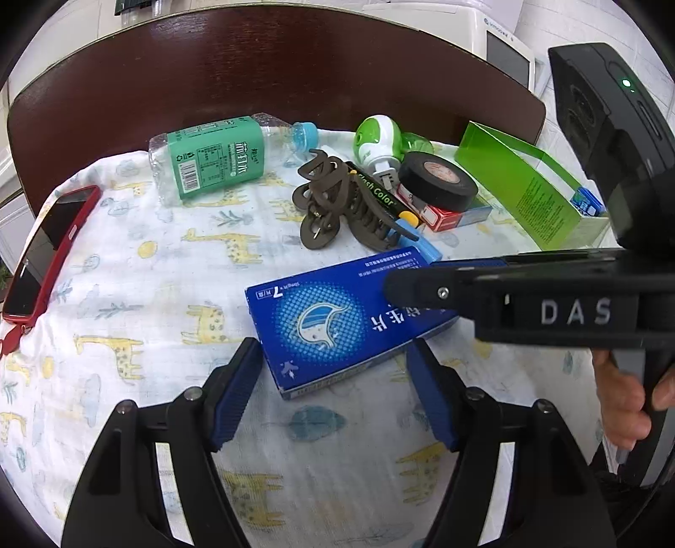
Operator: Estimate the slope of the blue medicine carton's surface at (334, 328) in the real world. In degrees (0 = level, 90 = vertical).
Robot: 2°
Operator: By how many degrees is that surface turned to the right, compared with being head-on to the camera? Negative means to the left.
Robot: 9
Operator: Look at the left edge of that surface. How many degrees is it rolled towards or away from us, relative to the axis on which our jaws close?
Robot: Towards us by 8°
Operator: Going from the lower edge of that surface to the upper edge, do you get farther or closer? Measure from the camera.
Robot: Farther
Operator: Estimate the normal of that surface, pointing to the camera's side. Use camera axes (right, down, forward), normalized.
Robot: [0.15, -0.61, -0.78]
